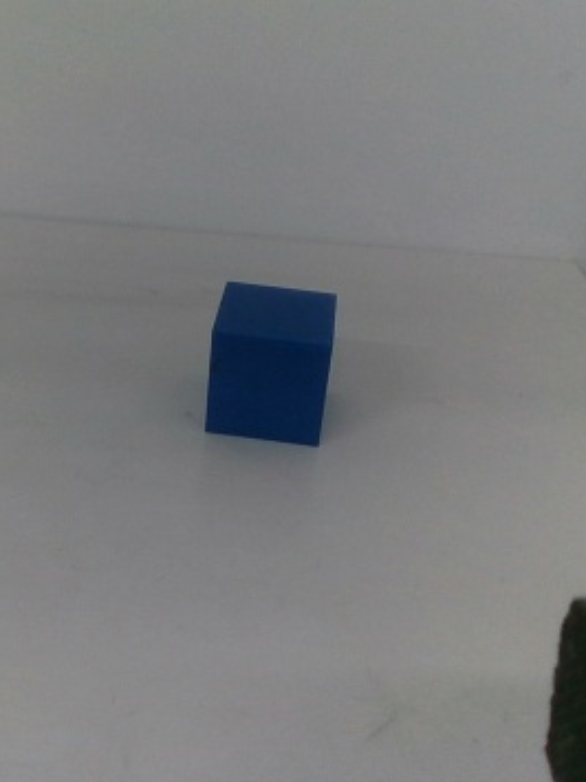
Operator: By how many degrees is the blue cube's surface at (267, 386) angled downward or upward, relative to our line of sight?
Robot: 31 degrees down.
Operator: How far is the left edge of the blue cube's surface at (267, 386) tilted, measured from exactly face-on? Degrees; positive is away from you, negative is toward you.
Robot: 5
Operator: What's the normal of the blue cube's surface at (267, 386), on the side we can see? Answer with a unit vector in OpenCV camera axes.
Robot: x=-0.05, y=0.52, z=-0.85
